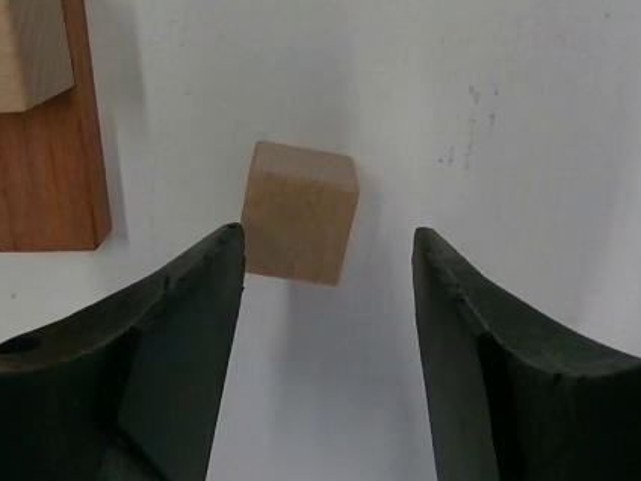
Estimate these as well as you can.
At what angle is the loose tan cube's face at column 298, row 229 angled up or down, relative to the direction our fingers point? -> 32° up
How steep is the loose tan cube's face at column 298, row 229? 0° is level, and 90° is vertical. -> 1°
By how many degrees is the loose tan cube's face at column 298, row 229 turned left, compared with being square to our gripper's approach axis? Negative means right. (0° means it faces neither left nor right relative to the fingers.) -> -5
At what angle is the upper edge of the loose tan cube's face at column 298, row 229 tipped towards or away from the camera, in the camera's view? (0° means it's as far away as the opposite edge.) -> 24° towards
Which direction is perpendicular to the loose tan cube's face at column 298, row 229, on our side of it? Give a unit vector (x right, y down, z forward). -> x=0.02, y=0.42, z=-0.91
